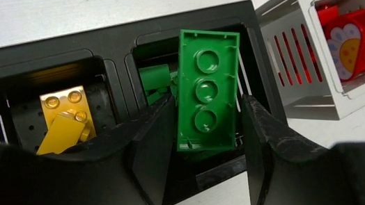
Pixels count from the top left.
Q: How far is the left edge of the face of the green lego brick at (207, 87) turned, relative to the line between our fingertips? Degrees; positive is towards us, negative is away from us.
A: 10
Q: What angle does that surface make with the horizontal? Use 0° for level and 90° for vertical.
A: 14 deg
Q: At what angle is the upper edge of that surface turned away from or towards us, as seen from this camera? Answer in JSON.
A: {"direction": "towards", "degrees": 2}
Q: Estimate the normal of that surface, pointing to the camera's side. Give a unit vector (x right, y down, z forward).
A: (0.03, 0.09, -1.00)
